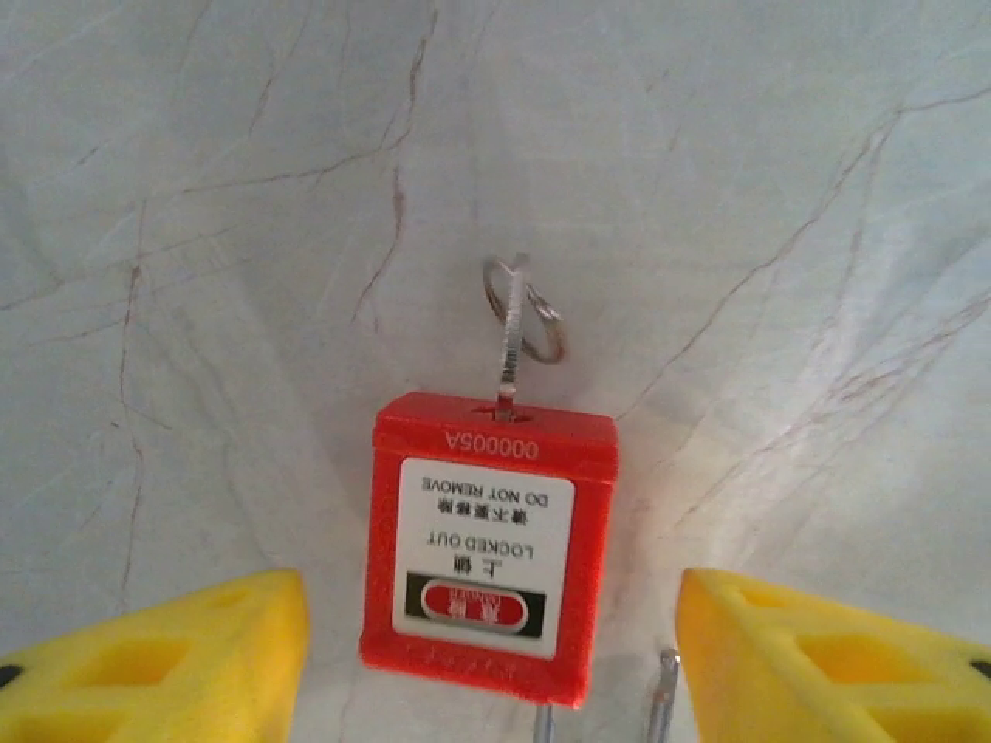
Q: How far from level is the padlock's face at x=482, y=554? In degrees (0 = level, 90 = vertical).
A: 3 degrees
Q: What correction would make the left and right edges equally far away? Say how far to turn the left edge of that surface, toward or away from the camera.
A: turn it toward the camera by 7 degrees
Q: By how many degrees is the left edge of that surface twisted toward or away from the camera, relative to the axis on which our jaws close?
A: away by 6 degrees
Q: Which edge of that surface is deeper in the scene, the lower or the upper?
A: lower
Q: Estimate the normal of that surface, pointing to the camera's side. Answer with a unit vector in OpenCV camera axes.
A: [-0.09, 0.10, -0.99]
